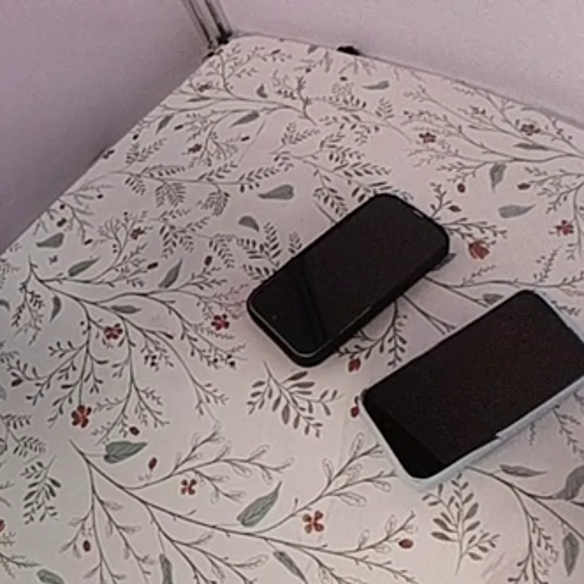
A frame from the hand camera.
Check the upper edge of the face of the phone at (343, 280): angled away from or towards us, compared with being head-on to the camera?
away

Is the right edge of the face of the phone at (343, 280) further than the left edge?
no

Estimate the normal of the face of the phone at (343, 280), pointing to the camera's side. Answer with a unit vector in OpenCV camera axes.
(-0.19, -0.60, -0.78)

